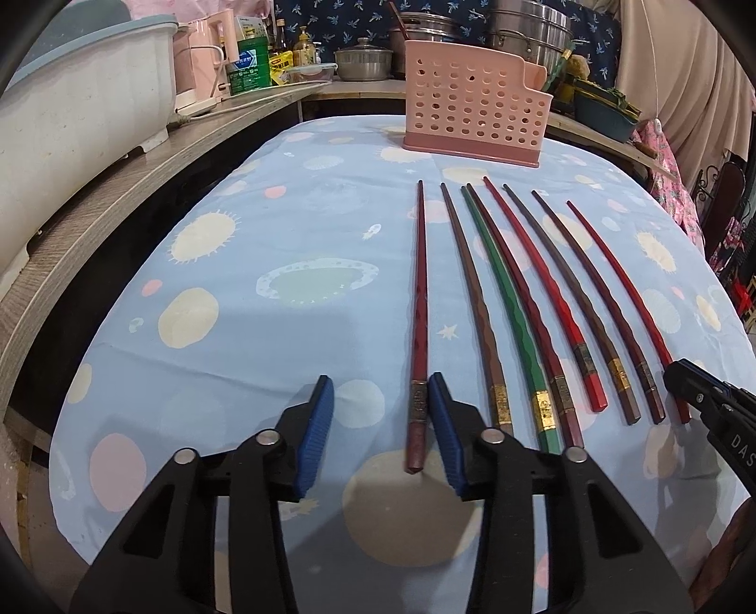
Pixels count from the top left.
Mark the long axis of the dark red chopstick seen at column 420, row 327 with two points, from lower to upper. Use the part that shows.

column 413, row 473 and column 419, row 180

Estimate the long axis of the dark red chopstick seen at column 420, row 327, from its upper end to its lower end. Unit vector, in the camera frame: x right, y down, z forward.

(-0.11, 0.76, -0.64)

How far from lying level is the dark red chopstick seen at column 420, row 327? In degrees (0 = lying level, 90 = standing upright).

0 degrees

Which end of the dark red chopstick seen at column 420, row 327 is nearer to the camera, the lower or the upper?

lower

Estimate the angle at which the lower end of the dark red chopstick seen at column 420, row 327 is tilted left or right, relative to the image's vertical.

1 degree left

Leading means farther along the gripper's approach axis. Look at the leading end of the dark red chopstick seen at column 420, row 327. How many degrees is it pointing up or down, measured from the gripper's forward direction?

35 degrees up

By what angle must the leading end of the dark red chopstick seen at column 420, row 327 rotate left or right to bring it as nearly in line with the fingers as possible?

turn it 7 degrees left

